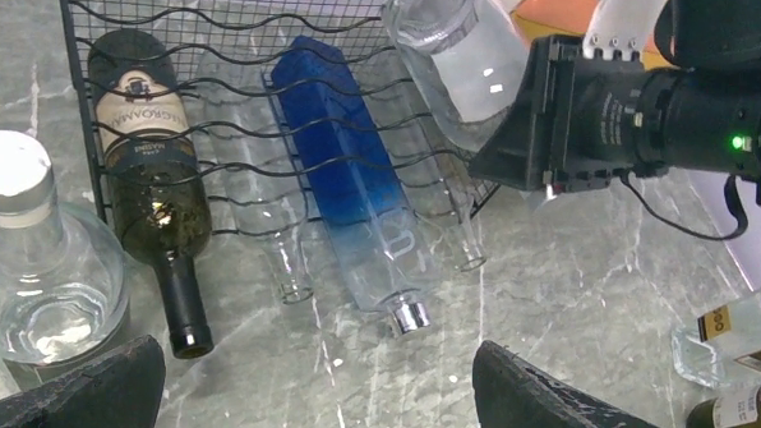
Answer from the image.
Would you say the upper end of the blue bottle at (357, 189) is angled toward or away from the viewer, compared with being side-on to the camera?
away
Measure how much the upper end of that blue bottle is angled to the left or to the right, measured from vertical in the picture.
left by 23 degrees
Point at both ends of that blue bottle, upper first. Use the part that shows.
(294, 39) and (415, 330)
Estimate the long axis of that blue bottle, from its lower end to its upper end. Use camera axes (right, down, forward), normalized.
(-0.36, -0.84, 0.41)
